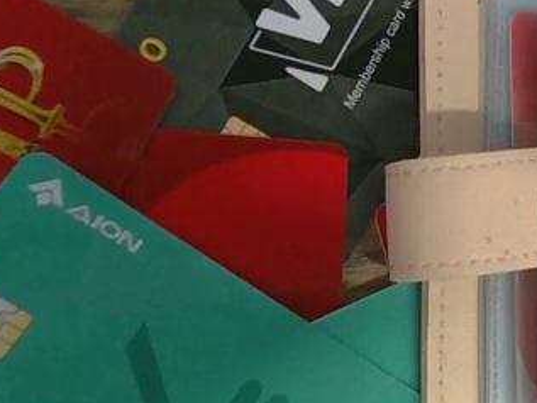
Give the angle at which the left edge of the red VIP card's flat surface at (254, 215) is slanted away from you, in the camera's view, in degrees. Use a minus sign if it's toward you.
-6

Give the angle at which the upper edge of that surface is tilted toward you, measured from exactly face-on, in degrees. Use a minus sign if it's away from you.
0

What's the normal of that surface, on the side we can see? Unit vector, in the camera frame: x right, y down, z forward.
x=0.12, y=-0.03, z=-0.99

